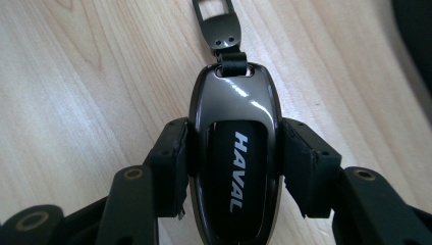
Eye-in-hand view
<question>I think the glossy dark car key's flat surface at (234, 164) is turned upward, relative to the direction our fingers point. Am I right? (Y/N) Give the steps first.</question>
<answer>Normal (right, down, forward): x=-0.05, y=0.09, z=-0.99
Fingers: x=-0.01, y=-0.31, z=0.95
Result: Y</answer>
